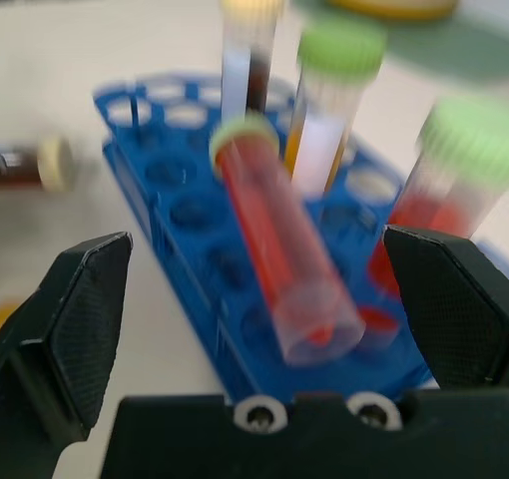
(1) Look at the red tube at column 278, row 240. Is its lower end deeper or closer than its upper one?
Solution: Closer
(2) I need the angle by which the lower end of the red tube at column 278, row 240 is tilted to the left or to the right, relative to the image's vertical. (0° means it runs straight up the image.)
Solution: 22 deg to the right
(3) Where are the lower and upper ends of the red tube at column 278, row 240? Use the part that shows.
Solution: column 328, row 360 and column 230, row 123
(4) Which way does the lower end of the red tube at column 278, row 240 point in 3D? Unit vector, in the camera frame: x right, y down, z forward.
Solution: [0.26, 0.73, -0.63]
